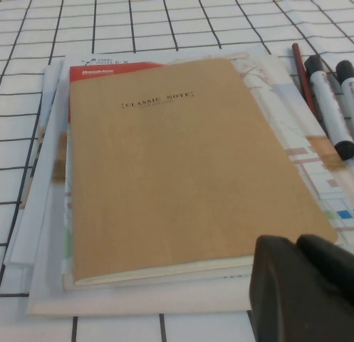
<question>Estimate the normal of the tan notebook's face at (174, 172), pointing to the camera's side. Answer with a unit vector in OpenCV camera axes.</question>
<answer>(0.00, -0.75, -0.66)</answer>
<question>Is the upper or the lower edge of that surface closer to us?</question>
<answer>Lower</answer>
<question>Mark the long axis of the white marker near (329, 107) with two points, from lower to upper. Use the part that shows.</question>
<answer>(349, 158) and (309, 57)</answer>
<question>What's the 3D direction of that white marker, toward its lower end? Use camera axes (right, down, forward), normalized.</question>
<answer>(-0.04, 0.66, -0.75)</answer>
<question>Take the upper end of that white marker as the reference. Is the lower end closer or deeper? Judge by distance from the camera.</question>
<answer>Closer</answer>
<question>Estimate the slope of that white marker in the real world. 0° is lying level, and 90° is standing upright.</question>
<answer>0°</answer>
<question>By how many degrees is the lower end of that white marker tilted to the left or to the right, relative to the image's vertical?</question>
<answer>Right by 21°</answer>
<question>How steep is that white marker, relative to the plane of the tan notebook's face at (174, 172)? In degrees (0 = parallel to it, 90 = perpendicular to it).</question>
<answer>0°</answer>
